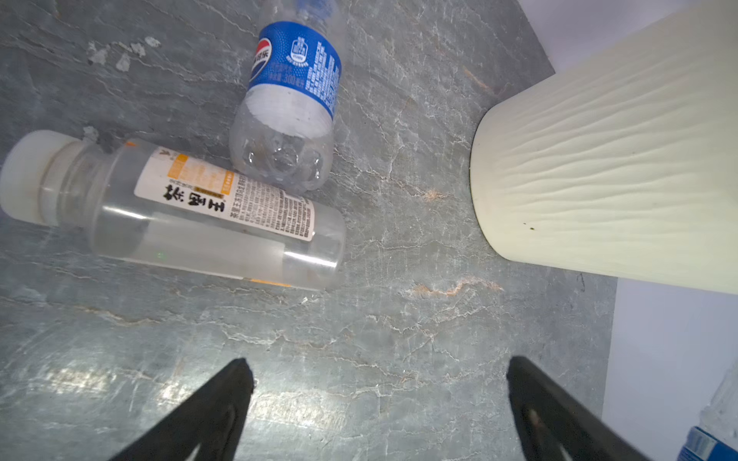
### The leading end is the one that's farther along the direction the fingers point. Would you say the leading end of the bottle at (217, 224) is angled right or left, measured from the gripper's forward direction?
right

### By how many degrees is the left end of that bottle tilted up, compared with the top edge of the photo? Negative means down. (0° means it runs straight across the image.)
15

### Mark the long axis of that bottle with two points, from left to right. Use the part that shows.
(2, 165) and (341, 258)

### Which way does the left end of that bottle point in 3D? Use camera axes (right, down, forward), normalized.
x=-0.83, y=-0.27, z=-0.49

